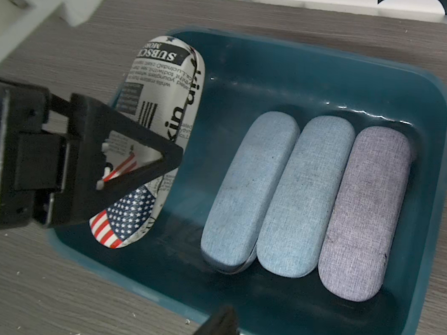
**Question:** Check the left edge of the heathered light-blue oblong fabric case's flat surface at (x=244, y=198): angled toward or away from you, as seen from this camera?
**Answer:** away from me

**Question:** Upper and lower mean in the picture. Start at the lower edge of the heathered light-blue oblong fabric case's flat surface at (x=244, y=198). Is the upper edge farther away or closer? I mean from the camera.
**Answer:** farther away

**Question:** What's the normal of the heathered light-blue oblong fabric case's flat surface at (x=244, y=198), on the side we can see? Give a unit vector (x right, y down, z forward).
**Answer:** [-0.52, -0.35, -0.78]

